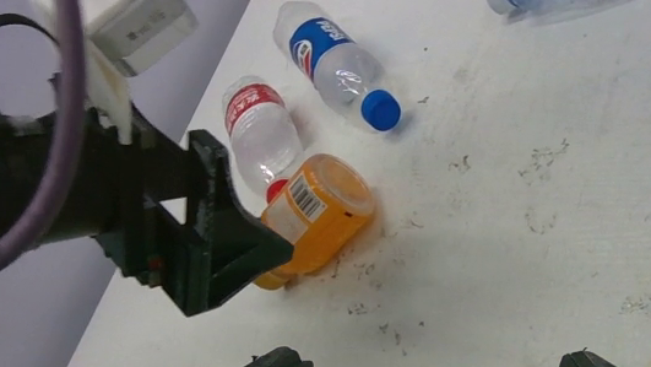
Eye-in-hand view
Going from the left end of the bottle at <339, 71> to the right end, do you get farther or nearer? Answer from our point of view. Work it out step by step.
Ends: right <396, 124>; left <276, 13>
Axis, left to right (right, down, forward): [0.44, 0.53, -0.73]
Result: Nearer

